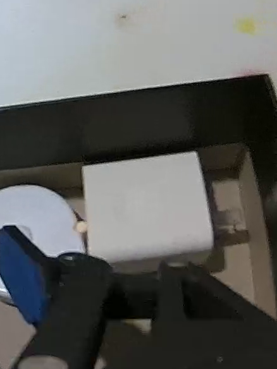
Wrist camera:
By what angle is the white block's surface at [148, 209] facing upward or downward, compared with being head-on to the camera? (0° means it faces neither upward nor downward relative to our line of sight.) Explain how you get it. Normal (right, down, forward): x=0.01, y=-0.39, z=-0.92
Result: Up by 20°
